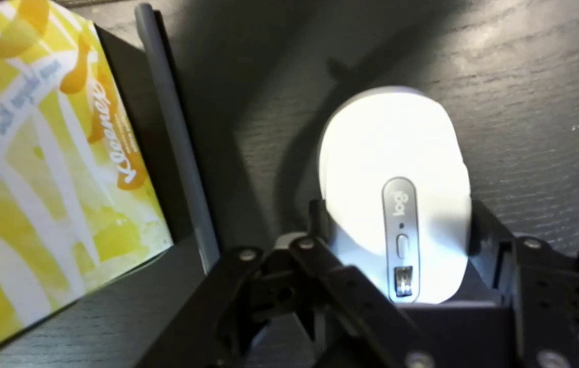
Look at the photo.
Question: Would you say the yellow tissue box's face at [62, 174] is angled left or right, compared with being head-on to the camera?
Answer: right

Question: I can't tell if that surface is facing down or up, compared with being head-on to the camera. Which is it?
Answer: up

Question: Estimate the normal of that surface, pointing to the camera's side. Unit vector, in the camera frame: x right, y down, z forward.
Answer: [0.94, -0.30, -0.14]

